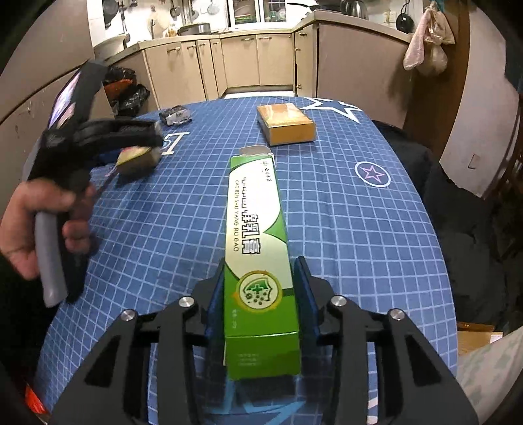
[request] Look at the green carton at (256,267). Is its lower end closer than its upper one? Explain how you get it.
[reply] Ends: lower (266,378); upper (249,154)
Axis, upper to lower (right, down, forward): x=0.08, y=0.78, z=-0.62
Result: Yes
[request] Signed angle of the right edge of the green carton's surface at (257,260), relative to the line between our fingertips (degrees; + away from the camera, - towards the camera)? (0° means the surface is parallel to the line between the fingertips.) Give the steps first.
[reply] Normal (right, down, forward): x=-0.09, y=-0.62, z=-0.78
Line between the fingertips: x=1.00, y=0.00, z=-0.01
Result: -5
